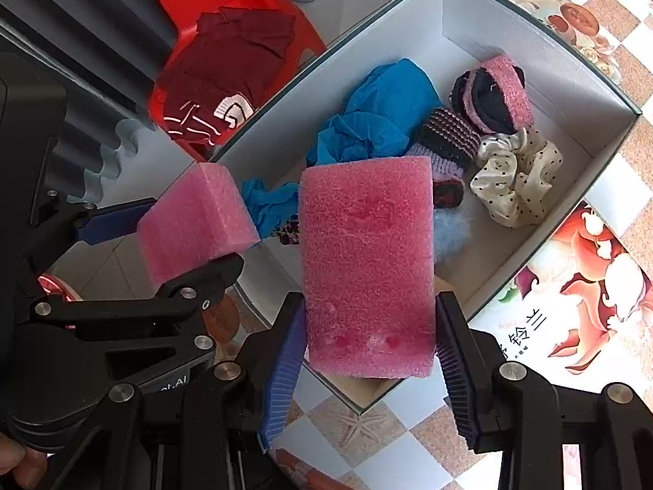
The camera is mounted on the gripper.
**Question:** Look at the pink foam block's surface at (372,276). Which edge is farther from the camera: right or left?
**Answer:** Left.

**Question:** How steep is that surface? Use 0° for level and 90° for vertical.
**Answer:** 8 deg.

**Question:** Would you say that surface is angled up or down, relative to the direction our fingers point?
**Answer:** Up.

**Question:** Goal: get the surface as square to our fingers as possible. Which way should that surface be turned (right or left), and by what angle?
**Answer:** Turn it right by 12 deg.

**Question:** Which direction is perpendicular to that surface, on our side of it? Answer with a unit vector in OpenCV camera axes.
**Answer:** [-0.31, 0.01, -0.95]

